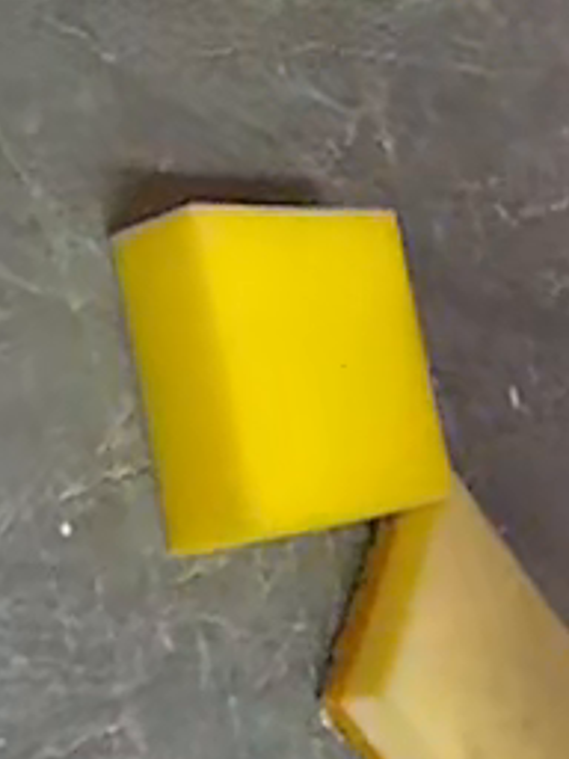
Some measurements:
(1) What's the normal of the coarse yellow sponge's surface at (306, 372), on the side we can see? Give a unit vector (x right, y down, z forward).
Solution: x=0.79, y=-0.21, z=-0.57
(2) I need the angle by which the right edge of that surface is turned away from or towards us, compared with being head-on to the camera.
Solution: Away by 55 degrees.
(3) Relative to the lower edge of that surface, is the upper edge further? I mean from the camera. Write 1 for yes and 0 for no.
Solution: 1
